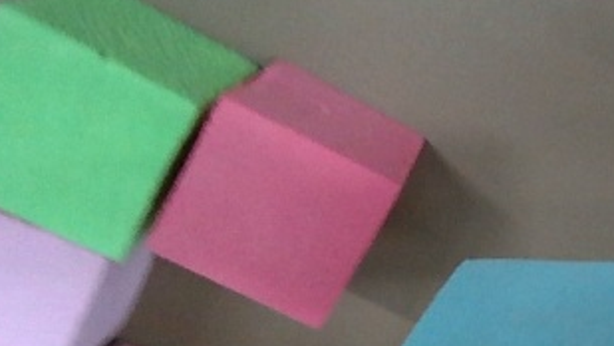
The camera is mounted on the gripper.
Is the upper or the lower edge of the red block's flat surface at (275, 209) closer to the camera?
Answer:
The upper edge.
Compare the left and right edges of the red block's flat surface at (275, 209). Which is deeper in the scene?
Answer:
The left edge.
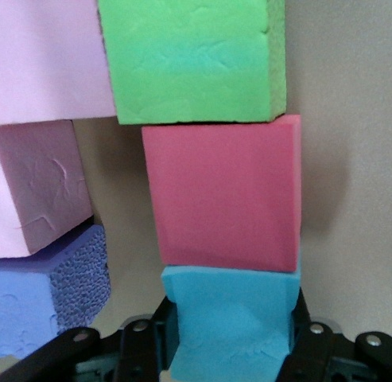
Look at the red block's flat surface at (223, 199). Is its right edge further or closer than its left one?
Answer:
Closer.
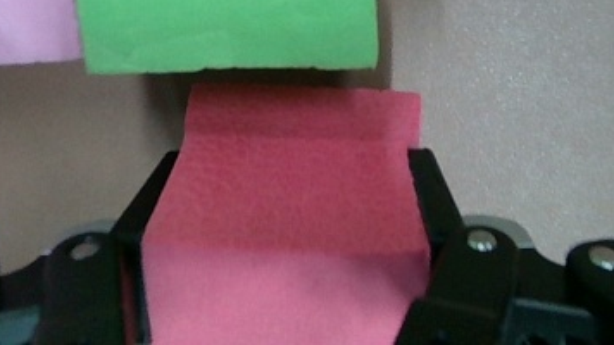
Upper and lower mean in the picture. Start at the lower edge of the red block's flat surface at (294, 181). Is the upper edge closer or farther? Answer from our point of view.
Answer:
Farther.
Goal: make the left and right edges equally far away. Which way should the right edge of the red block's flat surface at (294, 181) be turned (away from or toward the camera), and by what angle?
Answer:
Turn it 1 degree away from the camera.
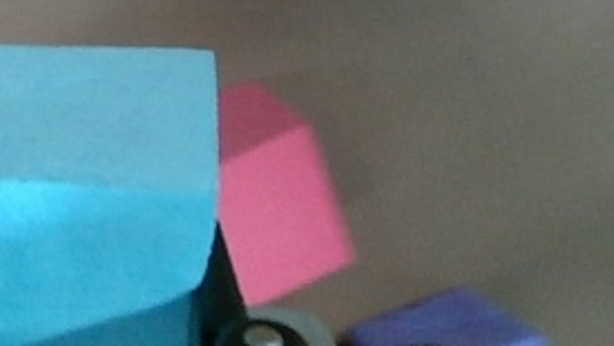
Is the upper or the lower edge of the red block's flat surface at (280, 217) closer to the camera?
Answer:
The upper edge.
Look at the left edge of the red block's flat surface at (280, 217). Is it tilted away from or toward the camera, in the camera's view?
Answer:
Toward the camera.
